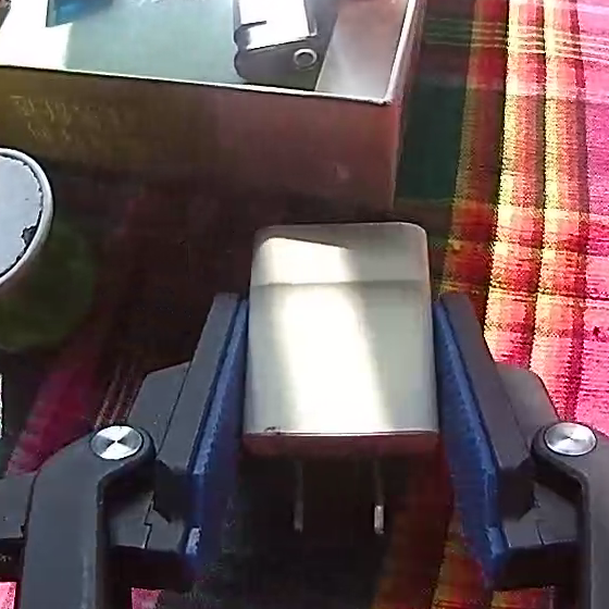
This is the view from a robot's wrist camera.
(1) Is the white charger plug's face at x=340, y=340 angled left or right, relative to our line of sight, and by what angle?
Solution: left by 1°
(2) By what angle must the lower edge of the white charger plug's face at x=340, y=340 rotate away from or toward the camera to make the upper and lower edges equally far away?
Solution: turn it away from the camera by 20°
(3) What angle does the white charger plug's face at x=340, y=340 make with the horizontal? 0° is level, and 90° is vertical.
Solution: 3°
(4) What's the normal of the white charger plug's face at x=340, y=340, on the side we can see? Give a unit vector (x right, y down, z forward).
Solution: [-0.06, -0.39, -0.92]
